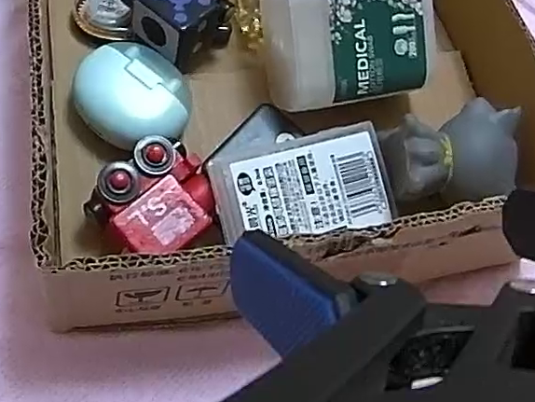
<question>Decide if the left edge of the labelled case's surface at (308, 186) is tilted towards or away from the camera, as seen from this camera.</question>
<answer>Towards the camera.</answer>
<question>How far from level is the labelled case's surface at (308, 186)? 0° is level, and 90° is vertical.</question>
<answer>19°.</answer>
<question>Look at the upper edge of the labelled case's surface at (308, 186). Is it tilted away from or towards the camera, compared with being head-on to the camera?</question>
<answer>Away from the camera.</answer>
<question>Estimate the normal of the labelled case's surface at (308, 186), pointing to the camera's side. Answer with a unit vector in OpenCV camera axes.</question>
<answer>(0.42, -0.19, -0.89)</answer>
